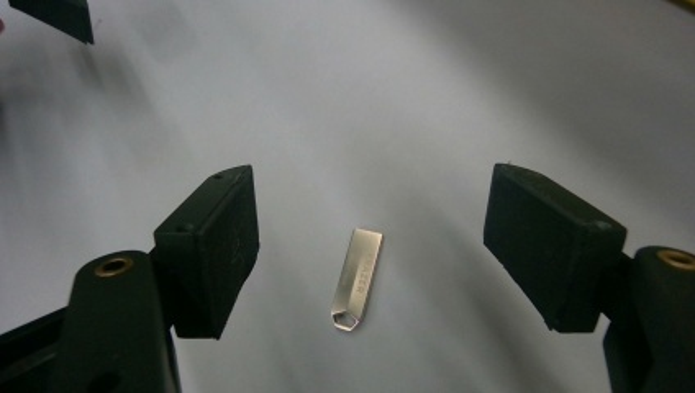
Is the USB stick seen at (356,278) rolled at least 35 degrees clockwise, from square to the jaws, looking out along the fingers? No
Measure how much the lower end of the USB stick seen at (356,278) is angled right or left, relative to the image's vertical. 15 degrees left
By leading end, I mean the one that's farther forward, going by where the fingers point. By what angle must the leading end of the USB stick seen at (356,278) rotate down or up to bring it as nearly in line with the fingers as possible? Turn it 55 degrees down
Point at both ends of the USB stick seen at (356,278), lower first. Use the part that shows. (342,330) and (369,230)
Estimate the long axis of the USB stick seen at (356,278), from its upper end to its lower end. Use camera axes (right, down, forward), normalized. (-0.27, 0.92, -0.28)
